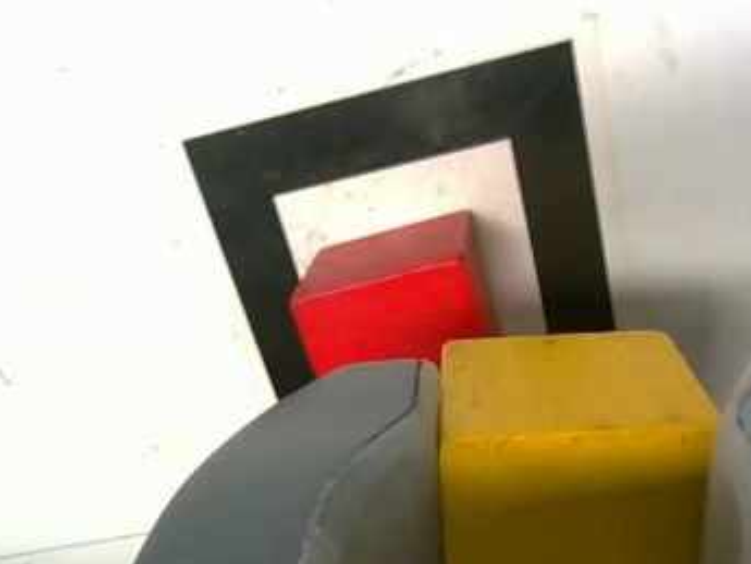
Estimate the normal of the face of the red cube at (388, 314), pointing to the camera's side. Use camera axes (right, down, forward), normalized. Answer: [-0.13, 0.30, -0.94]
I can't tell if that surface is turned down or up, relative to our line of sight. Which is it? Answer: Down.
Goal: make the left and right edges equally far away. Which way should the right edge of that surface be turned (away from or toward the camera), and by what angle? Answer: Turn it away from the camera by 7°.
